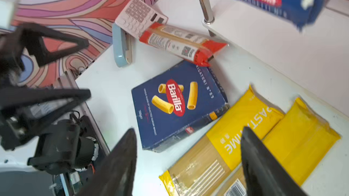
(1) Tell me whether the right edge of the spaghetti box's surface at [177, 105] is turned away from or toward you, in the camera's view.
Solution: toward
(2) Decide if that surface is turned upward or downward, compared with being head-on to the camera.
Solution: up
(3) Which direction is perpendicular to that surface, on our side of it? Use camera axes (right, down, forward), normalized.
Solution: x=-0.30, y=-0.31, z=-0.90
